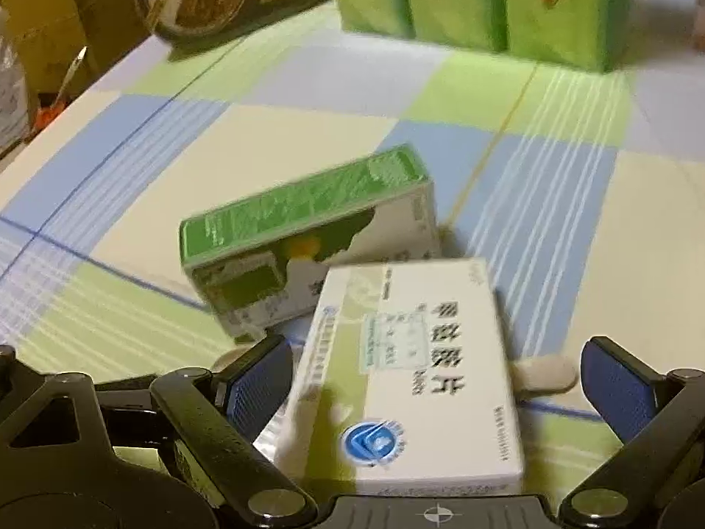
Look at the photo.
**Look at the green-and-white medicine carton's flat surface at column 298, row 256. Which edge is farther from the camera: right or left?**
right

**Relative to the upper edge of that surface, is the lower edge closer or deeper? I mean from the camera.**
deeper

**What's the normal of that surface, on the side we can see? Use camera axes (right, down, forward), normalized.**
[0.23, 0.66, -0.71]

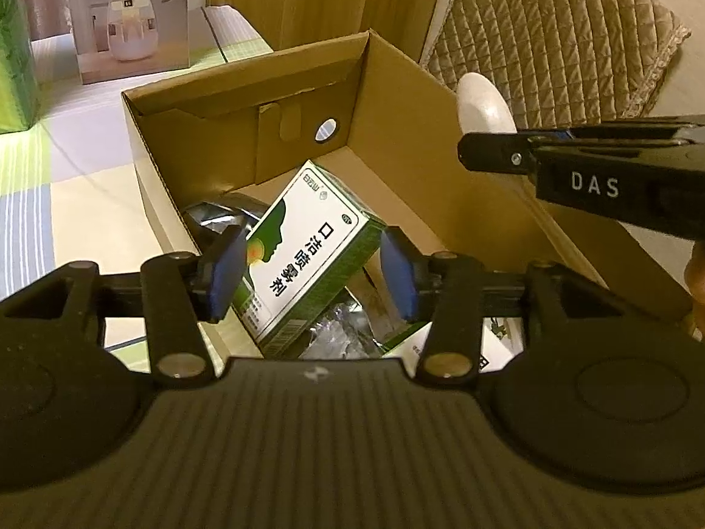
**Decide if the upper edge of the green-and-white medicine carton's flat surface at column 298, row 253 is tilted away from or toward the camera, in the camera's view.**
away

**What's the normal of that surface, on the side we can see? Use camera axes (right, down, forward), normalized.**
[-0.48, -0.13, -0.87]

